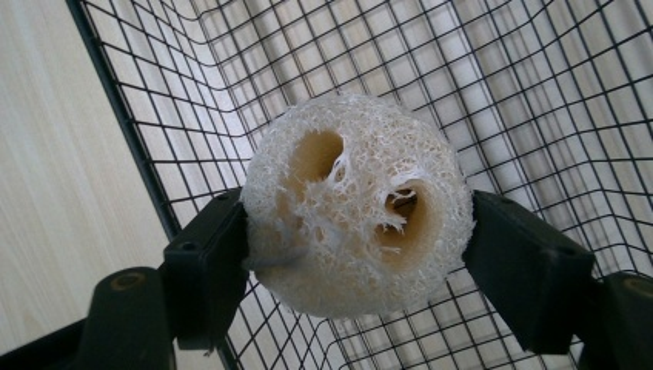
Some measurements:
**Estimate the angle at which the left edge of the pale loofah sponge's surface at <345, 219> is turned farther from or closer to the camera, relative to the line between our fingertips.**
2 degrees farther

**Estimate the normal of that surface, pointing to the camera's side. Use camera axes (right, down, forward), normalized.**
(-0.03, -0.09, -1.00)

